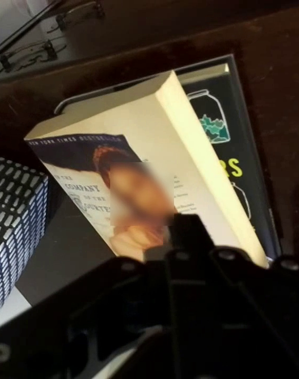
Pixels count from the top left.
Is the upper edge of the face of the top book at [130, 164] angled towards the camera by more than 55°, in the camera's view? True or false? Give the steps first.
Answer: Normal (right, down, forward): x=-0.34, y=0.62, z=-0.71
Result: false
